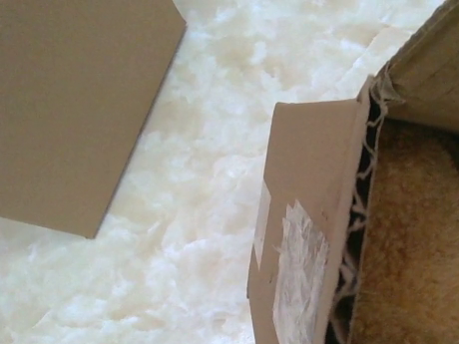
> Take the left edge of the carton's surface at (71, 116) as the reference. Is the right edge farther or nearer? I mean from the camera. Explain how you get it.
Normal (right, down, forward): [0.89, 0.30, -0.35]
Result: farther
